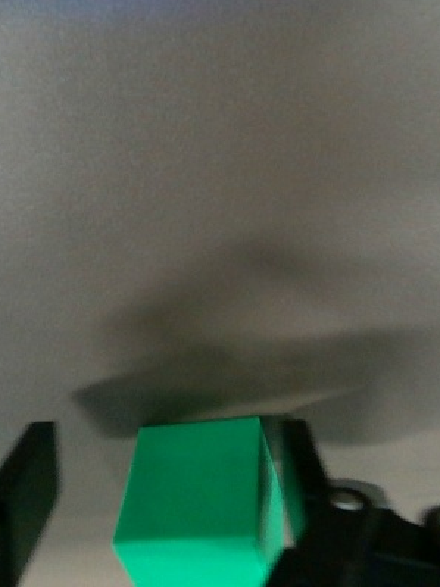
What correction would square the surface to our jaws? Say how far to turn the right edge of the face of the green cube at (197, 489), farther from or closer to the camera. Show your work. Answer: Normal (right, down, forward): x=-0.19, y=-0.78, z=-0.59
Line between the fingertips: x=1.00, y=-0.02, z=0.03
Result: Turn it 11 deg farther from the camera
